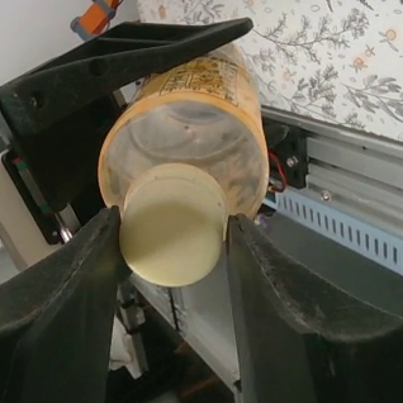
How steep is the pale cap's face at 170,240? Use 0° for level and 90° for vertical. 61 deg.
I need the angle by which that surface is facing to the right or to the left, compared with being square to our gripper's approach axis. Left by 2 deg.
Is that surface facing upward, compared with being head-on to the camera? Nope.
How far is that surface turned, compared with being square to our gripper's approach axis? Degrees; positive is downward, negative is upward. -42
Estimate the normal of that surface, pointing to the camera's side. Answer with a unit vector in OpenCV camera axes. [0.01, 0.23, -0.97]
